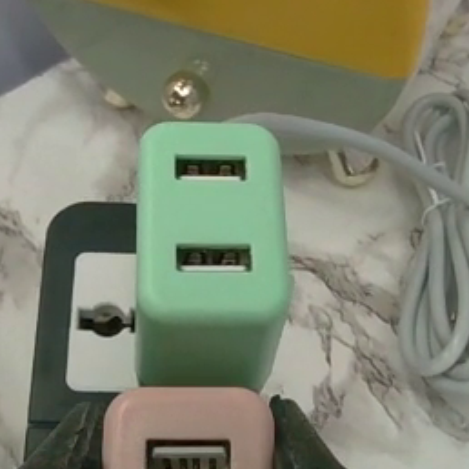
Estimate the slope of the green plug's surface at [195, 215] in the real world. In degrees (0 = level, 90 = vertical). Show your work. Normal (right, down, forward): [0.02, -0.53, -0.85]
Up: [-0.15, -0.60, -0.78]
Result: 11°.
